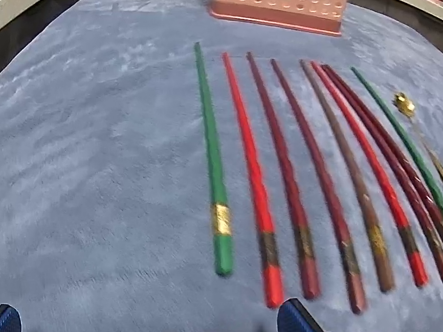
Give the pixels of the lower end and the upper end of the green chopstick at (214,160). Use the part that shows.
(225,277) and (196,44)
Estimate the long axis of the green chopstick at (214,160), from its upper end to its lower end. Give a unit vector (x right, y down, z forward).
(0.10, 0.72, -0.68)
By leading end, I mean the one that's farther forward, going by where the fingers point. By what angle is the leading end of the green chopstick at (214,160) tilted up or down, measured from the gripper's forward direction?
Up by 39 degrees.
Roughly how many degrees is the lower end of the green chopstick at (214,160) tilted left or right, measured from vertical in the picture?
Right by 7 degrees.
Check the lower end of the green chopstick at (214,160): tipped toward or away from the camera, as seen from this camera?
Toward the camera.
